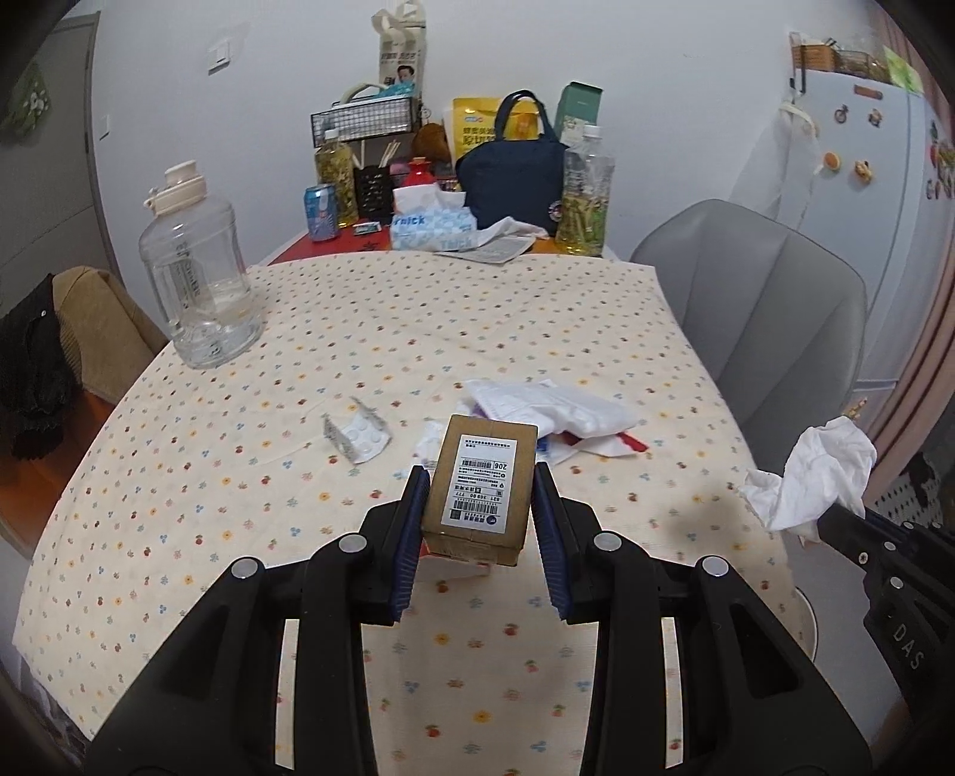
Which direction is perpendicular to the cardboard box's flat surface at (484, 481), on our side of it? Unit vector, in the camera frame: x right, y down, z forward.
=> x=-0.02, y=-0.62, z=-0.78
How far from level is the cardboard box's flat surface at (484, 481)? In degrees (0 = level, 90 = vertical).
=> 11 degrees
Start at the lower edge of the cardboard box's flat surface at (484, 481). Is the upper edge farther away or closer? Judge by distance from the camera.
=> farther away
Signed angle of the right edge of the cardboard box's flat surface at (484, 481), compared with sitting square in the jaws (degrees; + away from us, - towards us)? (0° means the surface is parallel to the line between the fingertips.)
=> -2
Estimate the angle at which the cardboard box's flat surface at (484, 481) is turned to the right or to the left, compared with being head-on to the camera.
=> 0 degrees
